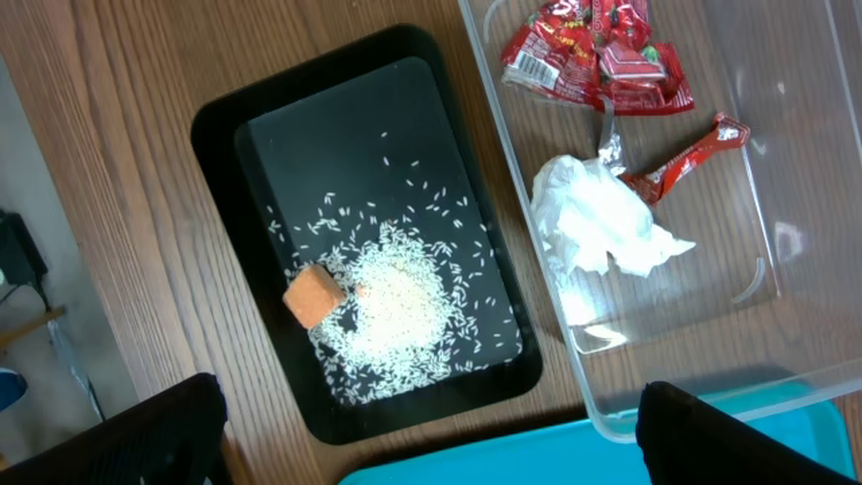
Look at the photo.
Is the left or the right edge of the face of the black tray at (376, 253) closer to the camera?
The right edge

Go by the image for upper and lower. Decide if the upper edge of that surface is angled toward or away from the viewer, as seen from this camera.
Toward the viewer

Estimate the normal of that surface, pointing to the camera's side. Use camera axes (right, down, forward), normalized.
[-0.09, 0.14, -0.99]

